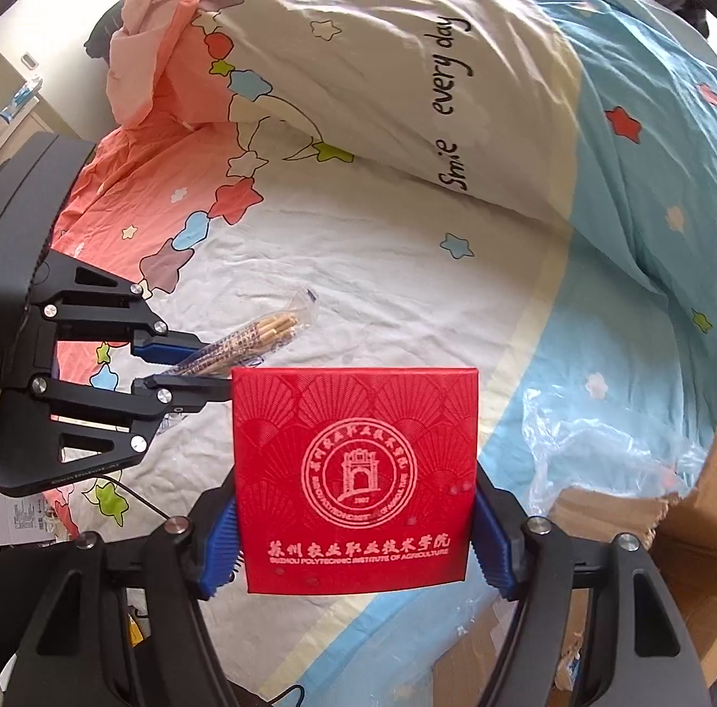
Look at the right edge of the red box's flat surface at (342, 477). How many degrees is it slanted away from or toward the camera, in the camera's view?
4 deg away from the camera.

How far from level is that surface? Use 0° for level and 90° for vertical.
16 deg.

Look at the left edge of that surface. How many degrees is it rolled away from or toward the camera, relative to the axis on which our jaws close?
6 deg toward the camera.

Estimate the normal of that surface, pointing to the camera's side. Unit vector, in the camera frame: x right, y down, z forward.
(0.11, -0.11, -0.99)

